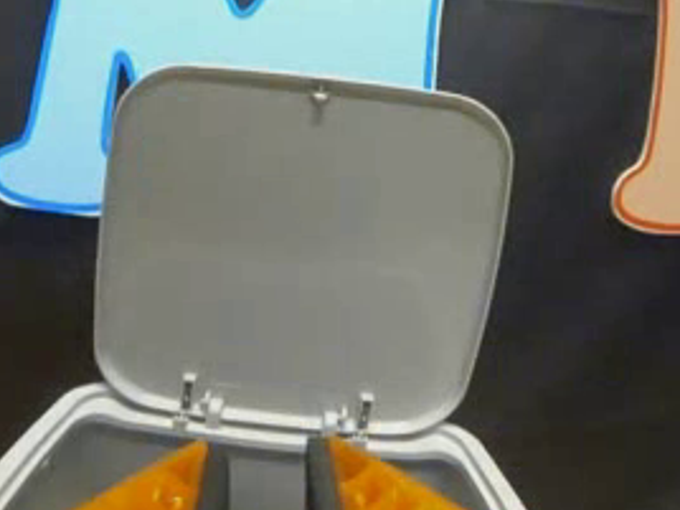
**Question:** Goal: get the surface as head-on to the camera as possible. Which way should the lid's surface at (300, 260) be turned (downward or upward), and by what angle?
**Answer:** Turn it 18° up.

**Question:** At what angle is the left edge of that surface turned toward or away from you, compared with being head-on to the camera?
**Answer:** 3° away.

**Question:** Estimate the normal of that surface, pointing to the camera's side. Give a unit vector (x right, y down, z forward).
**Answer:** [0.00, 0.31, -0.95]

